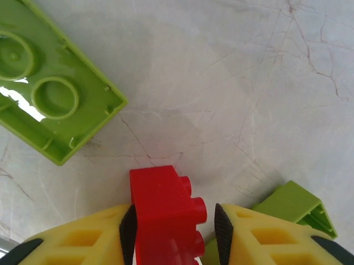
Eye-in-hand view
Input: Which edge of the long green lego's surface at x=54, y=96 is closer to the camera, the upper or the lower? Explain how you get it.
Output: Normal (right, down, forward): (0.28, 0.34, -0.90)
Result: The upper edge
